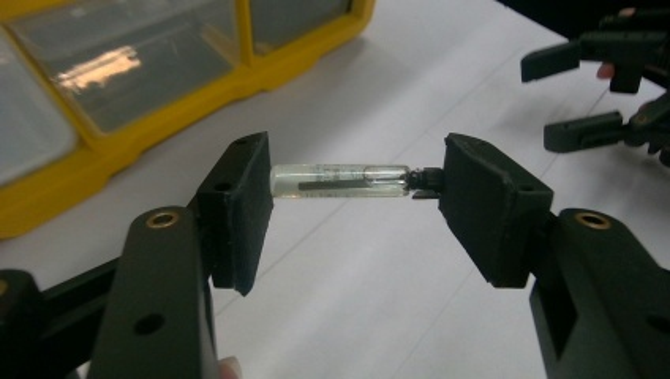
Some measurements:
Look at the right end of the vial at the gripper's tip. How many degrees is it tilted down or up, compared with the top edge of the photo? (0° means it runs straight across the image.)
1 deg up.
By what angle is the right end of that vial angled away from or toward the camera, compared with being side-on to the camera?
3 deg away.
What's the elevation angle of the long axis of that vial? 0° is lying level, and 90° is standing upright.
8 deg.
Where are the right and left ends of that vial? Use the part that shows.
column 441, row 181 and column 270, row 182
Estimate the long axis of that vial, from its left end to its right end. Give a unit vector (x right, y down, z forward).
[1.00, -0.01, 0.00]
